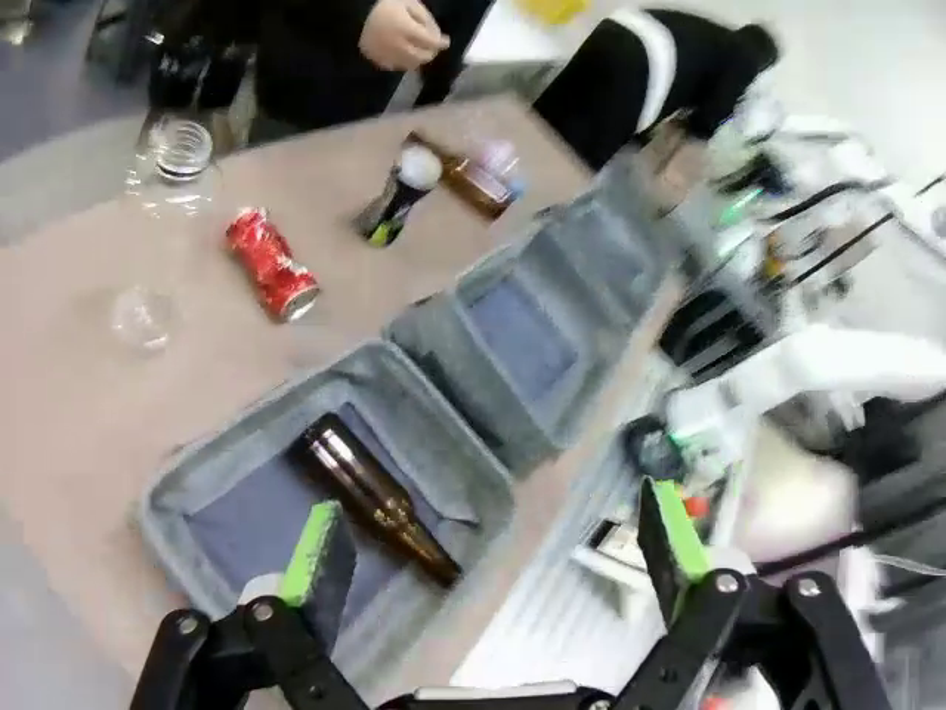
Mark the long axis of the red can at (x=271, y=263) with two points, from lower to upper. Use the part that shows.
(x=304, y=313) and (x=238, y=214)
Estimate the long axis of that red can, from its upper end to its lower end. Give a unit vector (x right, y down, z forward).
x=0.60, y=0.79, z=-0.10
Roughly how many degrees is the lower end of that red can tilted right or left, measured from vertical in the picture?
33 degrees right
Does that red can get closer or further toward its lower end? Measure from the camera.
closer
